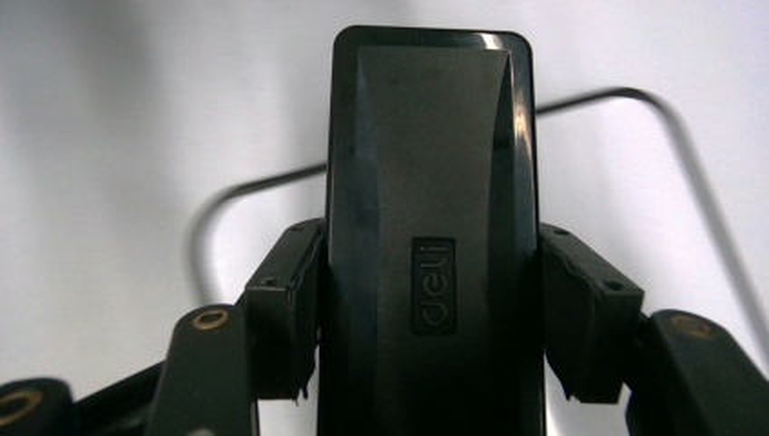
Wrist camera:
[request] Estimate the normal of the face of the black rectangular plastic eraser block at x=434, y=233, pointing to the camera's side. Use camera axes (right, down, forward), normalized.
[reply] [0.02, -0.12, -0.99]
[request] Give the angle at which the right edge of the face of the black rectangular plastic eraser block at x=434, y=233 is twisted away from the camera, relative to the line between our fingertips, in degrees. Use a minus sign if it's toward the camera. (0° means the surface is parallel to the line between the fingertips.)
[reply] 0
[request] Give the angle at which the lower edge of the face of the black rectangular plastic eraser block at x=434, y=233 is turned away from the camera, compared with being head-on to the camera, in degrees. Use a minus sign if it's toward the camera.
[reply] -5
